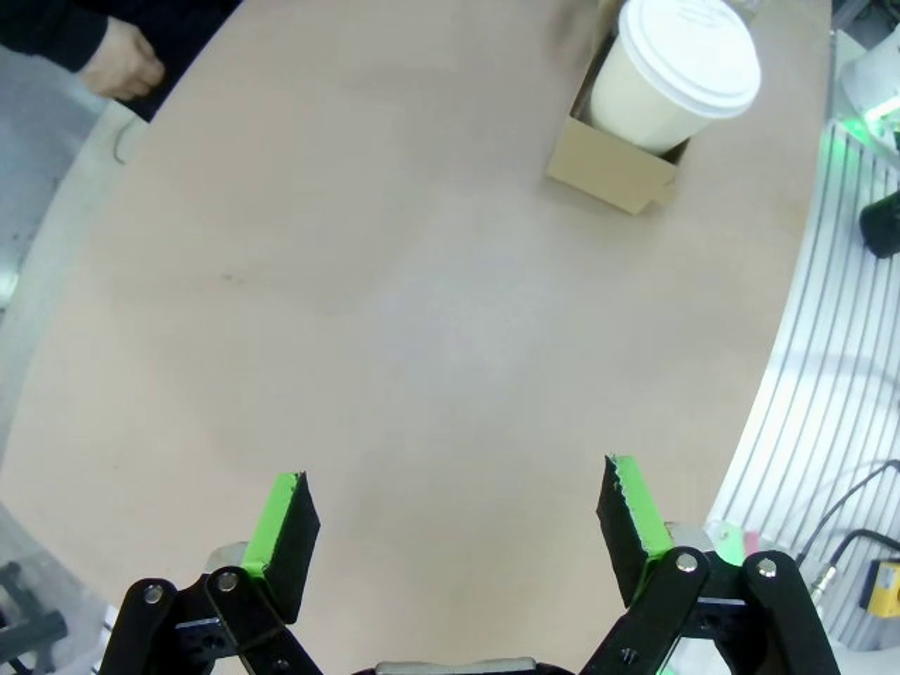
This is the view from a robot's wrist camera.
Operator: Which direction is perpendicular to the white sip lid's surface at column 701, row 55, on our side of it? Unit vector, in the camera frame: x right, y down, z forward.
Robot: [0.03, 0.05, -1.00]
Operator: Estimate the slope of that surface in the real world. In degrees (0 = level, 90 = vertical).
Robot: 11°
